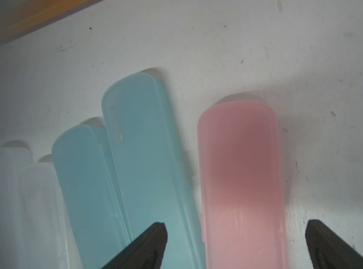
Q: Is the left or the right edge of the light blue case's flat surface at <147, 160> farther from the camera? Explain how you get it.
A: Normal (right, down, forward): x=-0.45, y=-0.03, z=-0.89
Result: Left
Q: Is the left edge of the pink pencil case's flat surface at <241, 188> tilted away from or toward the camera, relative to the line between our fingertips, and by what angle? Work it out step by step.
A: Normal (right, down, forward): x=-0.46, y=0.02, z=-0.89
Line between the fingertips: x=0.97, y=0.00, z=-0.26
Result: 13° away
